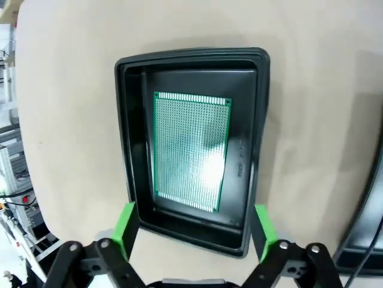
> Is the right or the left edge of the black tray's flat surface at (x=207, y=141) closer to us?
Right
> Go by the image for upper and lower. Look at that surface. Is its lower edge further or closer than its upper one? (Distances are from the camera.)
Further
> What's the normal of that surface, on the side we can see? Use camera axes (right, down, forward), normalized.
(-0.41, 0.28, -0.87)
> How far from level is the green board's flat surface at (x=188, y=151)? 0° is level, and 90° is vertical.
0°
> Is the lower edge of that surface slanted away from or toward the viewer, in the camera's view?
Away
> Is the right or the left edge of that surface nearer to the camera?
Right
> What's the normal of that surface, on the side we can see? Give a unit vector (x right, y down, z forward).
(-0.41, 0.28, -0.87)
